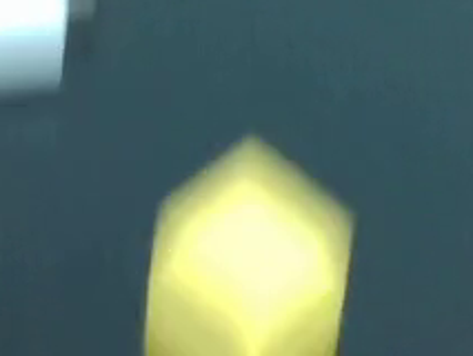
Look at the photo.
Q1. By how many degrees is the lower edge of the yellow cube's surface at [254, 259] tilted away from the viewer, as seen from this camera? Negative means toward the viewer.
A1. -39

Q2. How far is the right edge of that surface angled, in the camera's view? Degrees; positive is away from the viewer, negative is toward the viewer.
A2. 8

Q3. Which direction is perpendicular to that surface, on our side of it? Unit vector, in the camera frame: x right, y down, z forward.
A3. [0.10, -0.67, -0.74]

